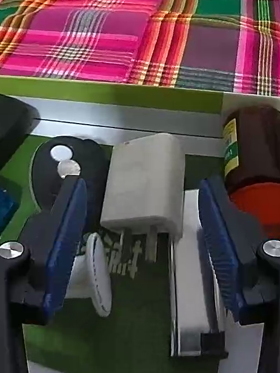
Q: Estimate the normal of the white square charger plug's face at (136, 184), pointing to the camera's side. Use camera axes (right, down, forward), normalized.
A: [-0.49, -0.38, -0.79]
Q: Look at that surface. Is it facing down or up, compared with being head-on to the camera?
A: Up.
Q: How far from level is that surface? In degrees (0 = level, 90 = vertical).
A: 24 degrees.
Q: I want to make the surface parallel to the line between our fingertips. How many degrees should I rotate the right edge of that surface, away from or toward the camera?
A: Turn it 30 degrees away from the camera.
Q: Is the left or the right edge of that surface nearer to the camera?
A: Right.
